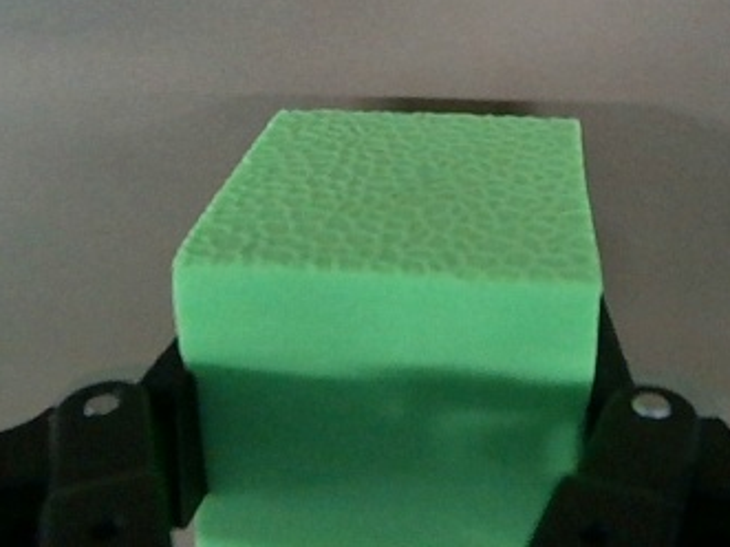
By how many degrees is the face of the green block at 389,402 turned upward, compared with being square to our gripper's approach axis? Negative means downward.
-9

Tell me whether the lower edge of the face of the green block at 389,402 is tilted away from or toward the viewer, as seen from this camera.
Away.

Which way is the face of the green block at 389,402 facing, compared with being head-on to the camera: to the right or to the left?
Left.

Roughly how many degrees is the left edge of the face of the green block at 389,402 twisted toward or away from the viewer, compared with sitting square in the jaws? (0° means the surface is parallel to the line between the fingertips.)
Away by 4 degrees.

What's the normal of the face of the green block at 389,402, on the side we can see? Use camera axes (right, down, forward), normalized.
[-0.17, 0.49, -0.85]

